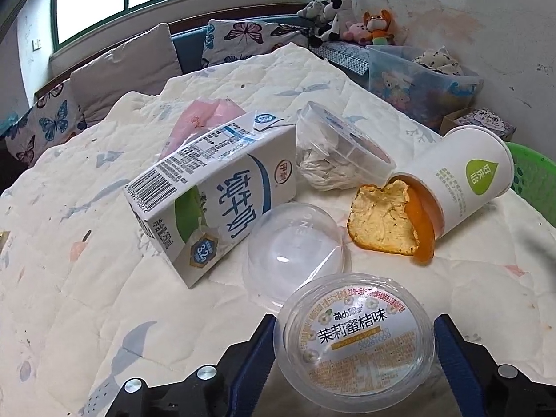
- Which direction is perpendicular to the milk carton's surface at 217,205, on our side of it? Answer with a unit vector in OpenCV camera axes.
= x=0.72, y=0.46, z=-0.52
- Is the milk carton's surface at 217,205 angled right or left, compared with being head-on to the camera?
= Right.
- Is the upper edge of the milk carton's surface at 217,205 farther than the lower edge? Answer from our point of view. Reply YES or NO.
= NO
